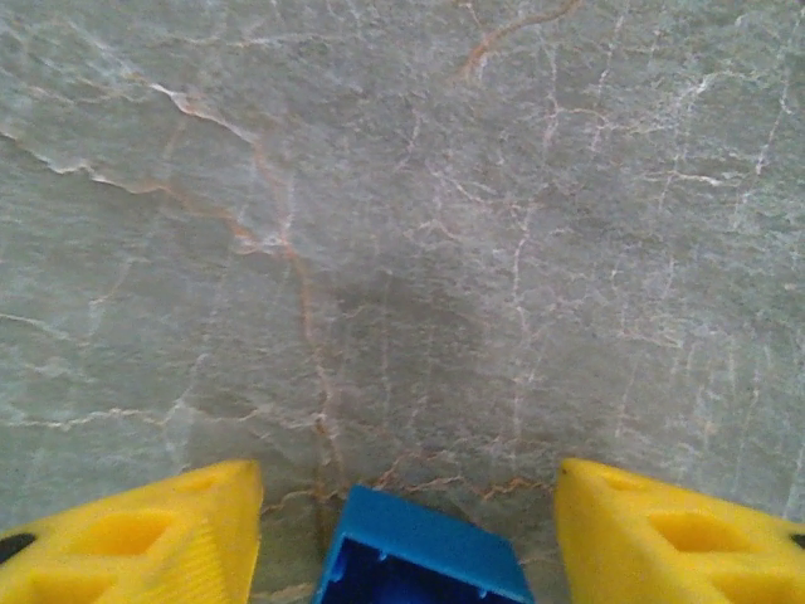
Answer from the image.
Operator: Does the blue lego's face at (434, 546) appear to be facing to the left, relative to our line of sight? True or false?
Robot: false
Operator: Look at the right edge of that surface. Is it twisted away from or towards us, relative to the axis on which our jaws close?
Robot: away
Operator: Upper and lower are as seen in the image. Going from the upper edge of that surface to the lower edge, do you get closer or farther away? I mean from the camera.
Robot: closer
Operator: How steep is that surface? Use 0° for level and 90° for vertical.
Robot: 90 degrees
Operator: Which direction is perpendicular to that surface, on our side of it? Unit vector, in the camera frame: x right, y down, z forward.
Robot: x=0.33, y=-0.94, z=0.01
